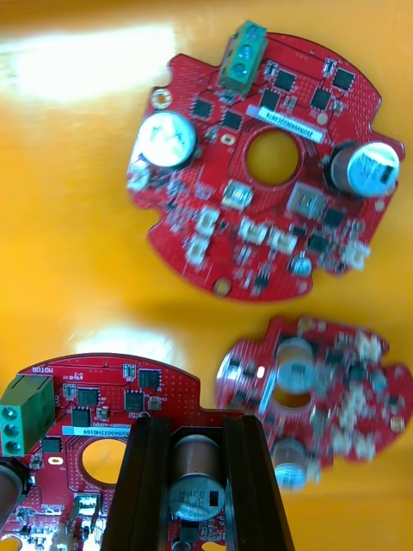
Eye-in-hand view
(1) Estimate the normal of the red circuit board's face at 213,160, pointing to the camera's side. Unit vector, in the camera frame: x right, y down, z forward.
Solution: [0.02, 0.29, -0.96]
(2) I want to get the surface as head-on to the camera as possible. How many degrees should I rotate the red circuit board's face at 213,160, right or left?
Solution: Turn it left by 2°
